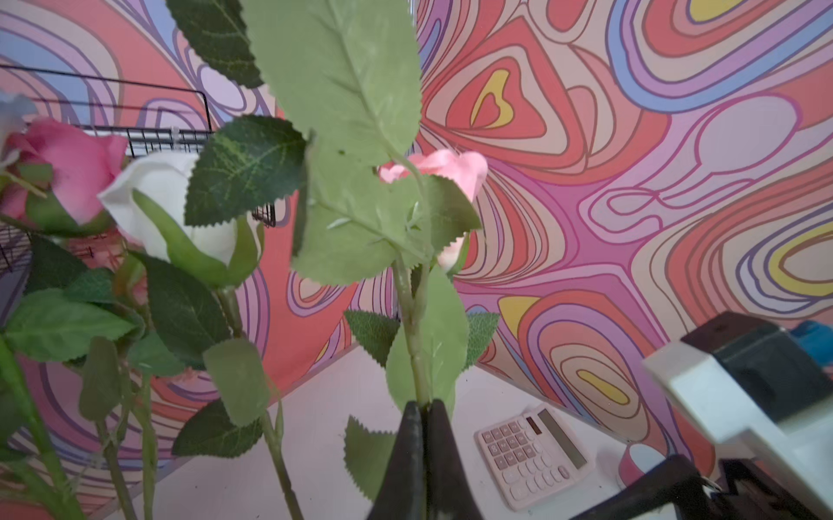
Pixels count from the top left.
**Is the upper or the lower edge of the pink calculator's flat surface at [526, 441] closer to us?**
lower

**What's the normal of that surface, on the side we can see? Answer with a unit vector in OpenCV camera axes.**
x=-0.09, y=-0.90, z=-0.42

